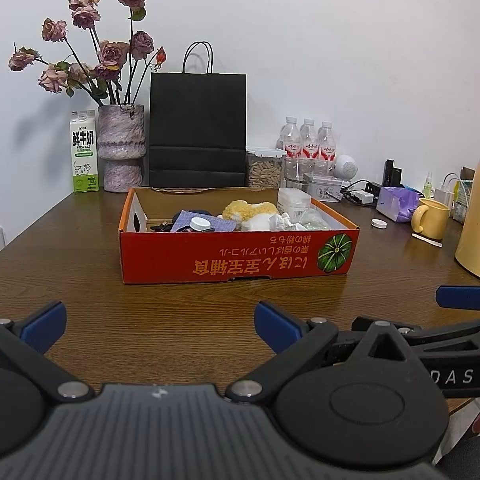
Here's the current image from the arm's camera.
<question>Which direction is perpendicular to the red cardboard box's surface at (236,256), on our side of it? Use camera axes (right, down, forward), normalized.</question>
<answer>x=0.26, y=0.45, z=-0.85</answer>
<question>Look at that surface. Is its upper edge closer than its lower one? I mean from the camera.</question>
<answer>yes</answer>
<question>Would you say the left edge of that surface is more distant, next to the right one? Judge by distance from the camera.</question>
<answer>no</answer>
